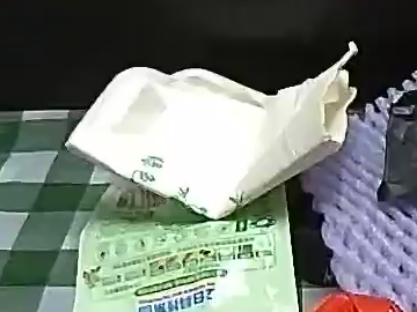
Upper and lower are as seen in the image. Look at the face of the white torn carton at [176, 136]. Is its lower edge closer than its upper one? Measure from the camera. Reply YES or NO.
YES
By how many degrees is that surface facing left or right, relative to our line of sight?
2° right
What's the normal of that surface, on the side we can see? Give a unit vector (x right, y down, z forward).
[0.07, -0.53, -0.84]
